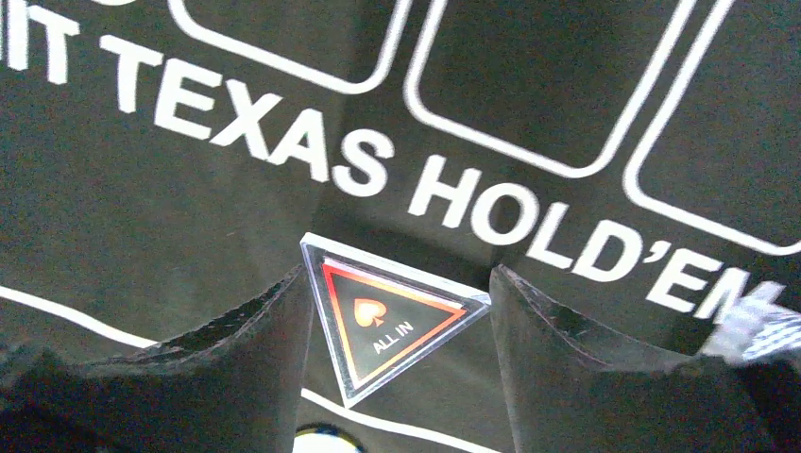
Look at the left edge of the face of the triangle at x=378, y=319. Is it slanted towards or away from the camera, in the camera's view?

Away from the camera.

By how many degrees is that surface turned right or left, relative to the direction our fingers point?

4 degrees left.

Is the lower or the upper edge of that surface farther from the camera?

The lower edge.

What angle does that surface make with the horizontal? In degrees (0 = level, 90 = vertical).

1 degree.

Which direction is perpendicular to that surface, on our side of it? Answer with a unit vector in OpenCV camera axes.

(-0.08, 0.34, -0.94)

